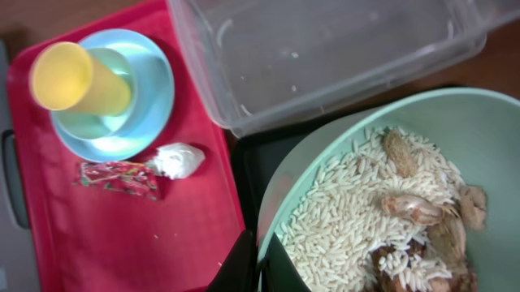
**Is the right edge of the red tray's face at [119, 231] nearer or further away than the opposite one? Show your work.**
Normal (right, down, forward): (-0.14, -0.08, -0.99)
Result: nearer

